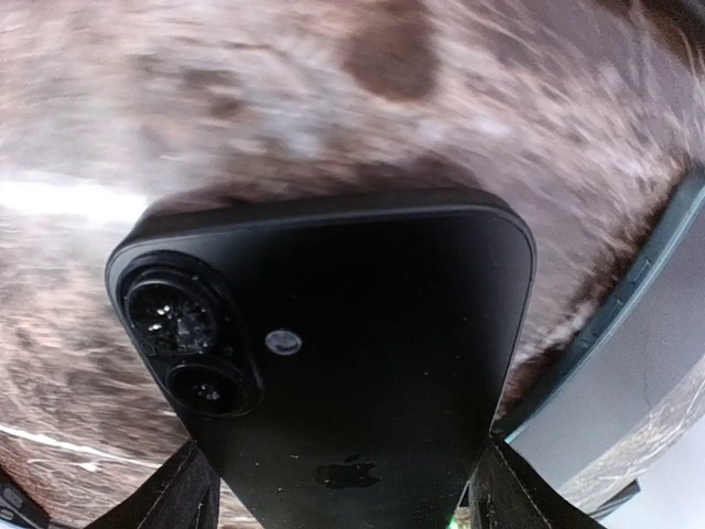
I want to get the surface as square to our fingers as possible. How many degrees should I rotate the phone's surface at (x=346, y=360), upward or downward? turn it 6 degrees upward
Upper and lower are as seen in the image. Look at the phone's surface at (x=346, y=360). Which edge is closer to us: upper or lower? the upper edge
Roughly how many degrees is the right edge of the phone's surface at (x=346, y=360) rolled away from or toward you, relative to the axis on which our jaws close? 3 degrees away from me
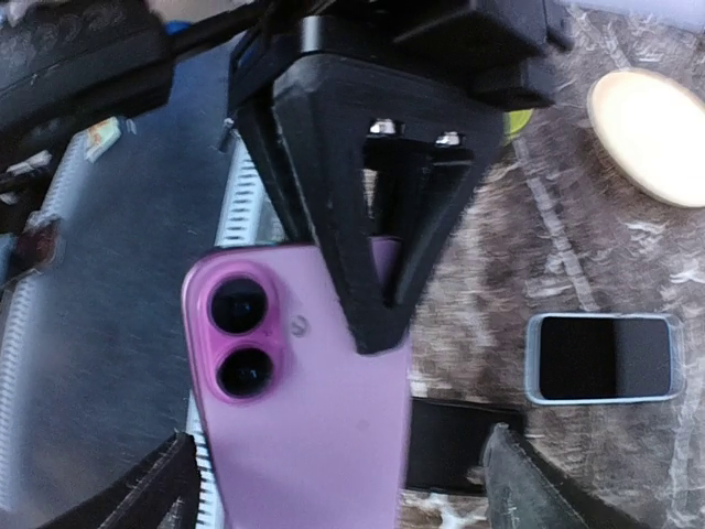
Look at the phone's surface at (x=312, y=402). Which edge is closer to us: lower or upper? the upper edge
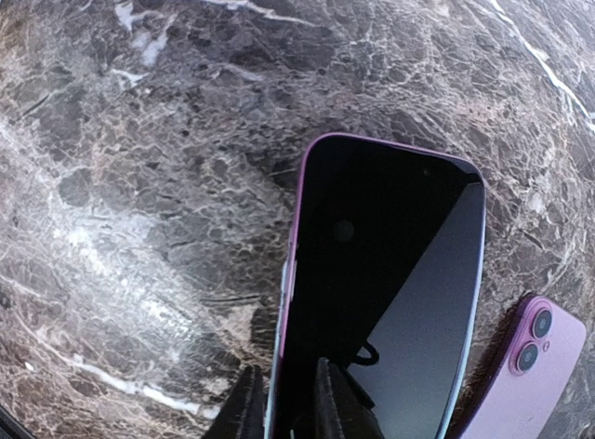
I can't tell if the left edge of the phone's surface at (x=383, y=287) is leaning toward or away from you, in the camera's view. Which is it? toward me
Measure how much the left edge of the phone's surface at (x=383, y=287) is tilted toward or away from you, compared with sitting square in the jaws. 5 degrees toward me
